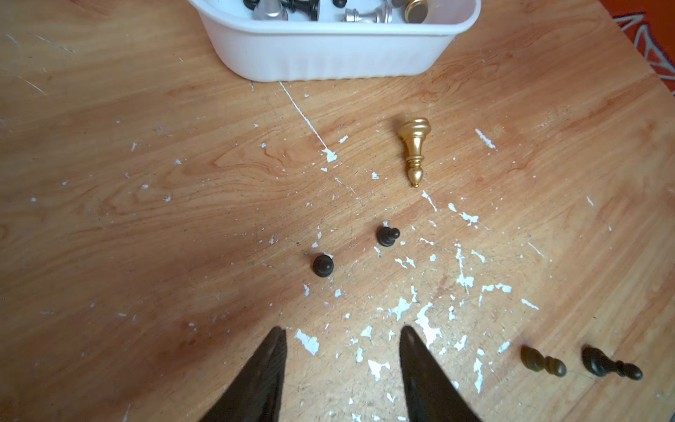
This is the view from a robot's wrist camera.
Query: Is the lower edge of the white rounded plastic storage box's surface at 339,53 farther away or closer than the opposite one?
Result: farther away
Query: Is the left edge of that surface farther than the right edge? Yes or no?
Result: no
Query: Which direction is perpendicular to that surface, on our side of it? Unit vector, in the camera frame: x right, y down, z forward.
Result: x=0.18, y=0.98, z=-0.03
